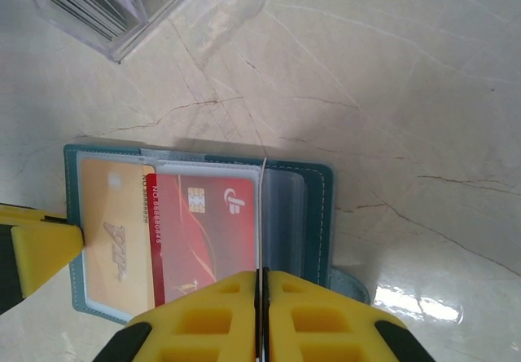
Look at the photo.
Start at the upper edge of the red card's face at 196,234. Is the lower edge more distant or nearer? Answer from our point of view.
More distant
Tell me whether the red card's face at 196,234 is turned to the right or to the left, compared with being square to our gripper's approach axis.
Left
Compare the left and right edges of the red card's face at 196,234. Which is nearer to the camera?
Right
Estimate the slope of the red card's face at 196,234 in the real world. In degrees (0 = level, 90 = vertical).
1 deg
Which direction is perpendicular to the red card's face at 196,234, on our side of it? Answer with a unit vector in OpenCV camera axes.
x=-0.44, y=0.17, z=-0.88
